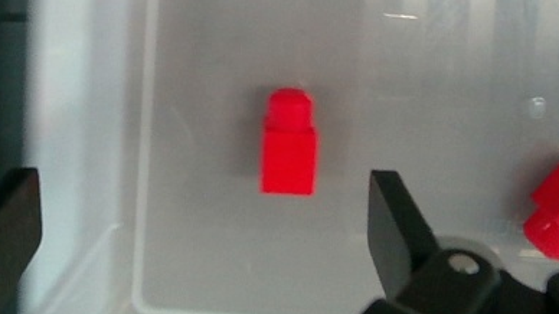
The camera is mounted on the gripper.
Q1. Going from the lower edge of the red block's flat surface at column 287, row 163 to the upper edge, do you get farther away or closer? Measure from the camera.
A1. closer

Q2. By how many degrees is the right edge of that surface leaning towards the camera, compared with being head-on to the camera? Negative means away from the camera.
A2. -2

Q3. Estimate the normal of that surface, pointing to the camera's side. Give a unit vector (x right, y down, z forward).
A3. x=0.03, y=0.30, z=-0.95

